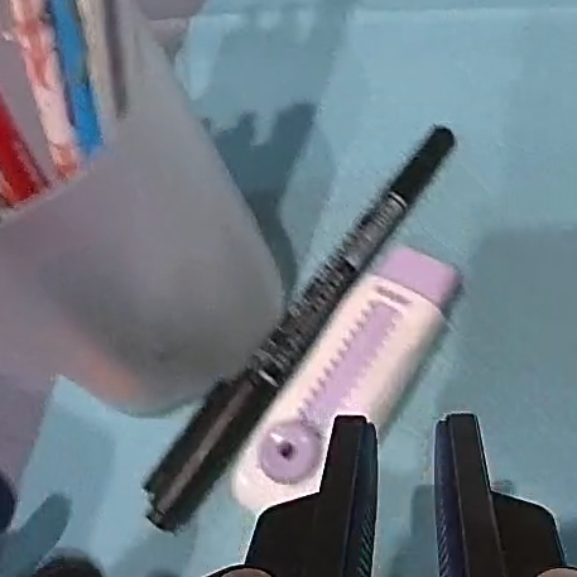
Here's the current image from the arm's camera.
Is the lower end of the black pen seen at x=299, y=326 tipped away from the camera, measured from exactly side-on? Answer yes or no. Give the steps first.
Ends: lower x=152, y=523; upper x=449, y=129
Axis, upper to lower (right, down, forward): (-0.60, 0.77, -0.24)
Result: No.

